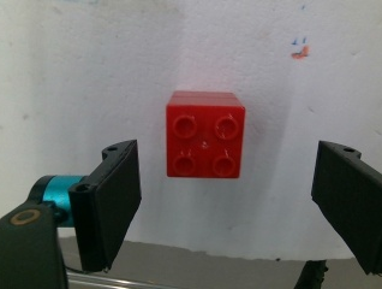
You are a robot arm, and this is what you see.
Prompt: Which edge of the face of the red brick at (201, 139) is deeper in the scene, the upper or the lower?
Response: the lower edge

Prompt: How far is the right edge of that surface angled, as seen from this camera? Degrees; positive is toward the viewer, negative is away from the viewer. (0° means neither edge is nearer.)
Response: -3

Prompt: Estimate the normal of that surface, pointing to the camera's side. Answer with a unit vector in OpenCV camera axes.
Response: x=0.01, y=0.26, z=-0.97

